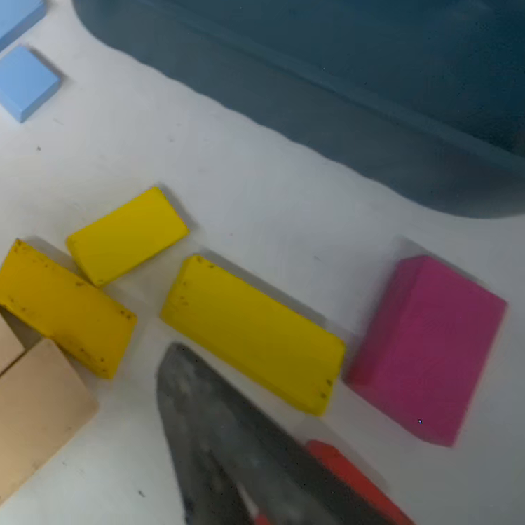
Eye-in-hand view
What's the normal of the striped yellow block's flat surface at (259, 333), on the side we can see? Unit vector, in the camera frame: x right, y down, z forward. [0.40, -0.15, -0.90]
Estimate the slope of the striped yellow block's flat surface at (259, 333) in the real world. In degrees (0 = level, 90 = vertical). 3 degrees.
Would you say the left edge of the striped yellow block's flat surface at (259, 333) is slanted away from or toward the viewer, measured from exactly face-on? Toward the viewer.
